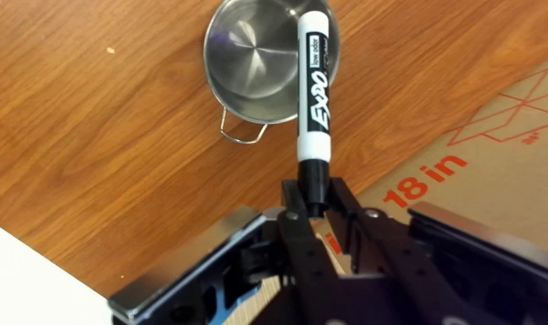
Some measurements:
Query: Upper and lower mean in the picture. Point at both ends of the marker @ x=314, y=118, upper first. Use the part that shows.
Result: x=313, y=11 and x=315, y=217
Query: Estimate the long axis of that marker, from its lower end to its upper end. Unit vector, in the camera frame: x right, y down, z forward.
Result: [0.03, -0.95, 0.32]
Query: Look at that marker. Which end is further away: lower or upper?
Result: Upper.
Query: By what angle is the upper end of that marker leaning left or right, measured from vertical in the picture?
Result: Left by 1 deg.
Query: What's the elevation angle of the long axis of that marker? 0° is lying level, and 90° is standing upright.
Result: 41 deg.
